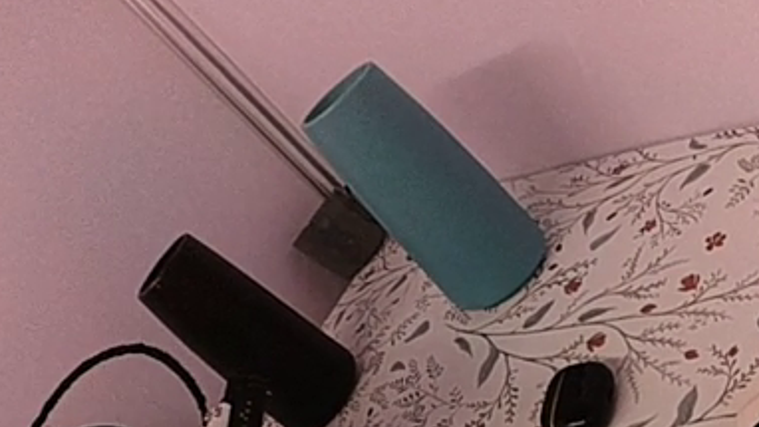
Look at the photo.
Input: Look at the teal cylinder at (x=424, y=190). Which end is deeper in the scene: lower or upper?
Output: lower
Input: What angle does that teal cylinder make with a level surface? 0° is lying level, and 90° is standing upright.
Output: 88 degrees
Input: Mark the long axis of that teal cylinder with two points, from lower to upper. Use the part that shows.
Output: (x=514, y=293) and (x=334, y=86)
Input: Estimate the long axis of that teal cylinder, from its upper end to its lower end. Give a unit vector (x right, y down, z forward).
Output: (0.66, 0.71, 0.27)
